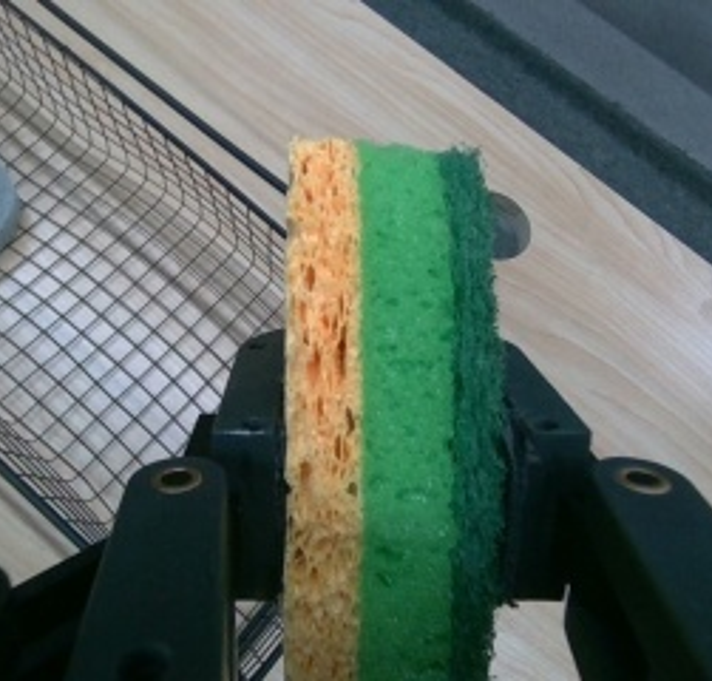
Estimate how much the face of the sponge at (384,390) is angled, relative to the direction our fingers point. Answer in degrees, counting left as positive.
4
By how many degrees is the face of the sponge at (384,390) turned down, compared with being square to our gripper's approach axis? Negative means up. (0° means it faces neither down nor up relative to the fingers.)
-27
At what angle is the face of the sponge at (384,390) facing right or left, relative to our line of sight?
Right by 3 degrees.
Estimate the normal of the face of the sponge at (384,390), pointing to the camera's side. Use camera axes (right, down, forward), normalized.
[0.01, -0.16, -0.99]
